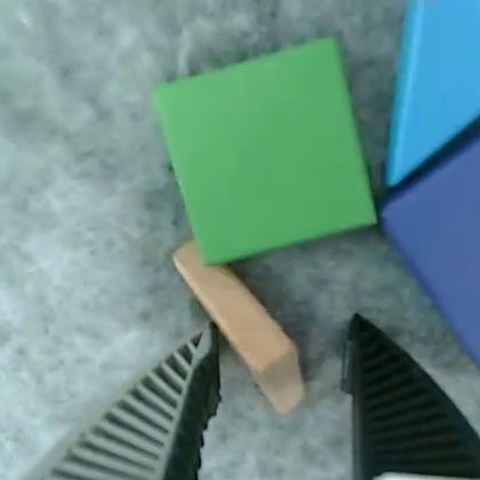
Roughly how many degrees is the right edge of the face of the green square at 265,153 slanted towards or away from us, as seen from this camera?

Towards by 1 degree

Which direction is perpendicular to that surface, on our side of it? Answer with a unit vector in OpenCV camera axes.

x=-0.07, y=0.24, z=-0.97

